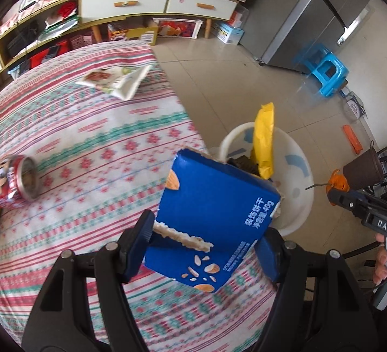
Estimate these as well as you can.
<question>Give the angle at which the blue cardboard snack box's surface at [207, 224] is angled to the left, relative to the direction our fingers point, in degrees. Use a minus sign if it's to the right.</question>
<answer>8</answer>
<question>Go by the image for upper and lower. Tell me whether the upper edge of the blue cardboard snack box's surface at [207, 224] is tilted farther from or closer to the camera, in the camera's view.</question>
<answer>closer</answer>
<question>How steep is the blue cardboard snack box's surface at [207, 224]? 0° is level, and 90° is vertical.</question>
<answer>43 degrees</answer>
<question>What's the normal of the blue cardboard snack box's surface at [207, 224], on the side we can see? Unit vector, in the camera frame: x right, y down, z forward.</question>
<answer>[-0.16, 0.25, -0.96]</answer>
